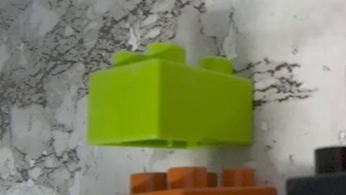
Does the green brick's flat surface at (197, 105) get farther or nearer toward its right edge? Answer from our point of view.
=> Farther
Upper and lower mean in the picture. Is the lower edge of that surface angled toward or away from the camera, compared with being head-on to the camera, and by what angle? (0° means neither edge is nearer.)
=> Toward the camera by 6 degrees
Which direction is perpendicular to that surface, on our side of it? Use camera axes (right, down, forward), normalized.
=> [0.53, -0.09, -0.85]
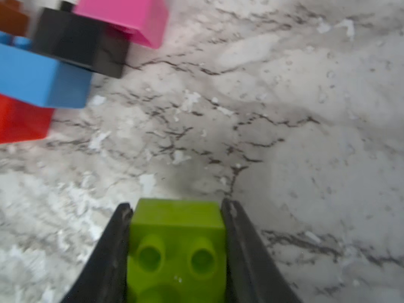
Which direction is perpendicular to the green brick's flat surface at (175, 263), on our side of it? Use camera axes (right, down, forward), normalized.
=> [0.13, 0.07, -0.99]
